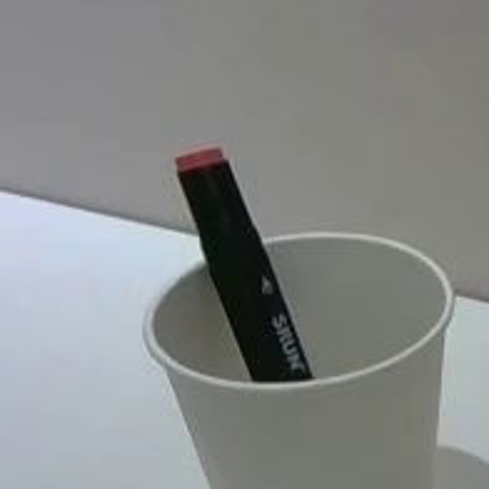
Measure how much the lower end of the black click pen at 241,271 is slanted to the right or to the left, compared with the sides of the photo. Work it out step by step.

Ends: lower 285,387; upper 197,151
Result: right by 21 deg

